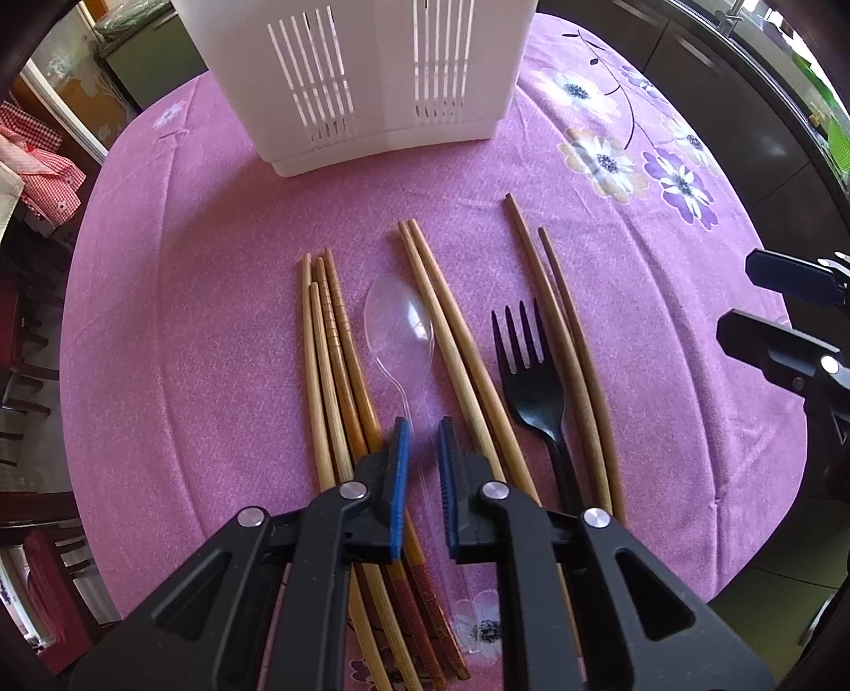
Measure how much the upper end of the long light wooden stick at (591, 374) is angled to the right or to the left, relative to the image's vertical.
16 deg left
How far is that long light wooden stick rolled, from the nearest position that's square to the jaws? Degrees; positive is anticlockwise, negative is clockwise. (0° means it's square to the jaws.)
16
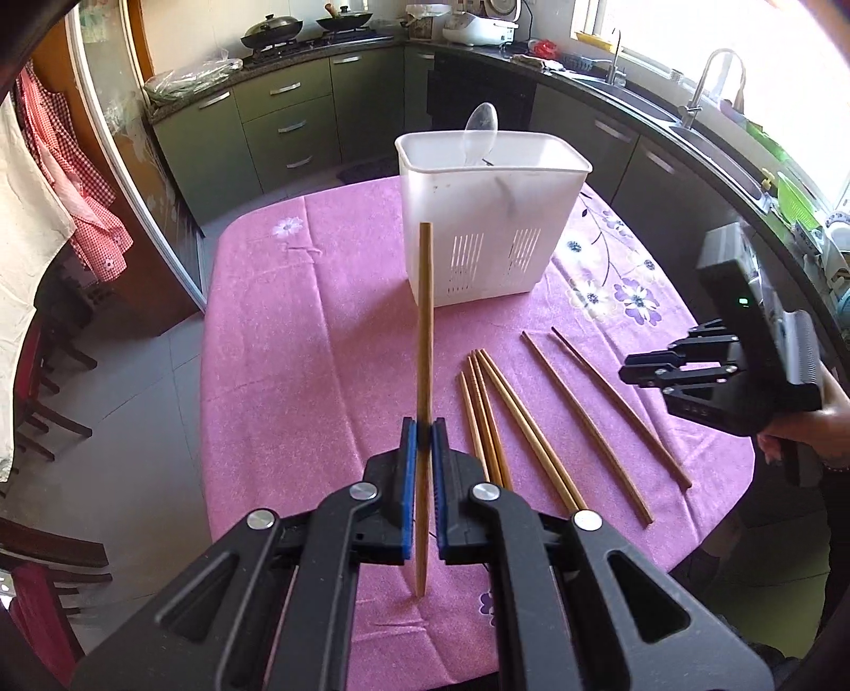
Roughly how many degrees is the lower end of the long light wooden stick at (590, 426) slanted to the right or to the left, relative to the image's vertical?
34 deg right
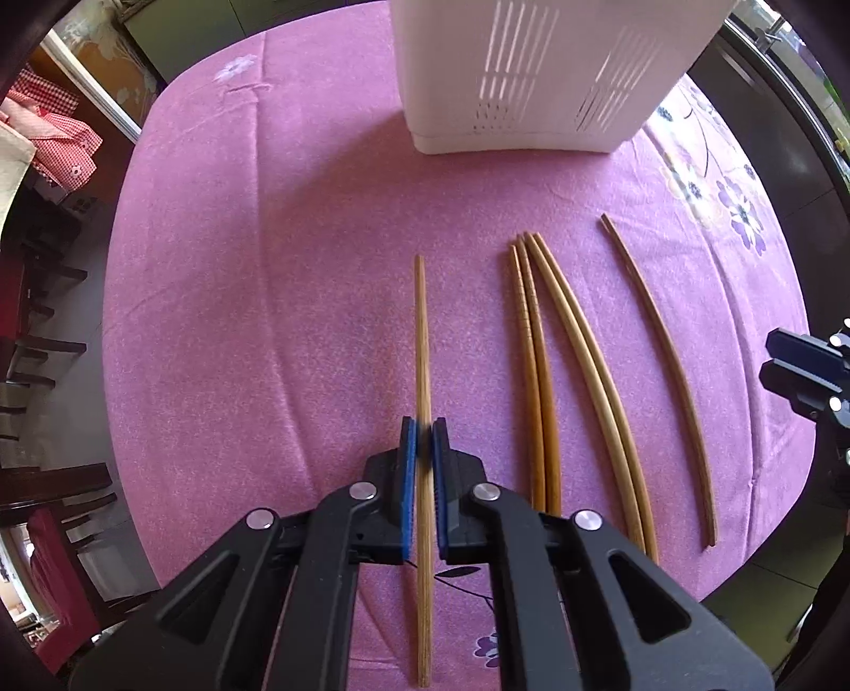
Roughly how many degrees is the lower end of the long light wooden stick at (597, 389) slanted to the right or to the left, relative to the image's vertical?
19 deg right
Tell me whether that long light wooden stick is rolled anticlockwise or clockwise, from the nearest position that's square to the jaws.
Anticlockwise
